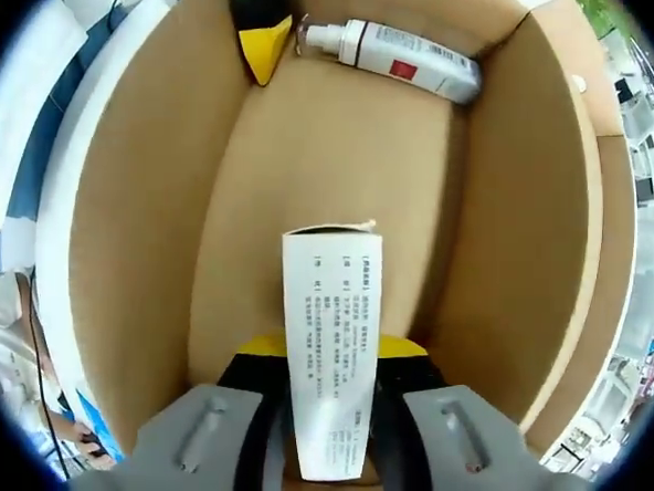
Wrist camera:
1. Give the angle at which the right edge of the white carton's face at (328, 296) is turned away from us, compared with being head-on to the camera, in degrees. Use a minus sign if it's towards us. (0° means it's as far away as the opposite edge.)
-1
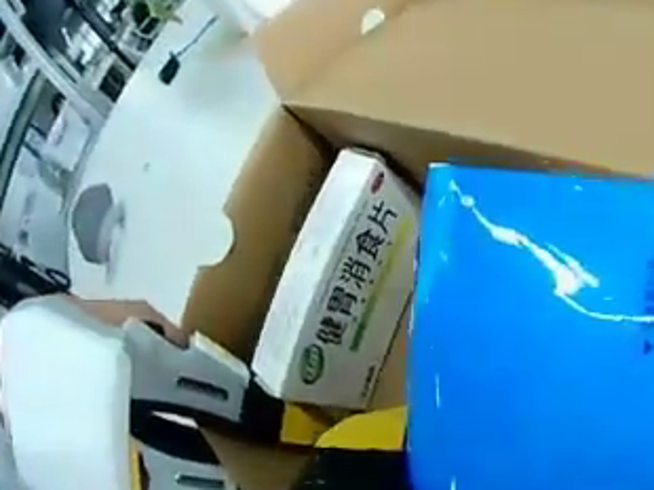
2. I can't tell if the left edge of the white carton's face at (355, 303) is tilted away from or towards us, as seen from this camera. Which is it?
towards
